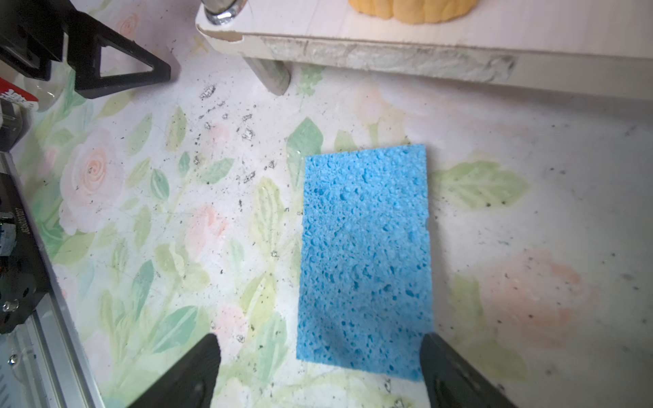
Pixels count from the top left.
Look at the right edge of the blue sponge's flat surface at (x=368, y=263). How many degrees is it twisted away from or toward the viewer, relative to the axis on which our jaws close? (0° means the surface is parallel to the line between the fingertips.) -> toward the viewer by 19 degrees
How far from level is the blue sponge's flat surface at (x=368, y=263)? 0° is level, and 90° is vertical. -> 1 degree
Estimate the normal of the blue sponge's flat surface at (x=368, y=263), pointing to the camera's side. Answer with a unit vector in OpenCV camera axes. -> x=-0.29, y=-0.24, z=-0.93
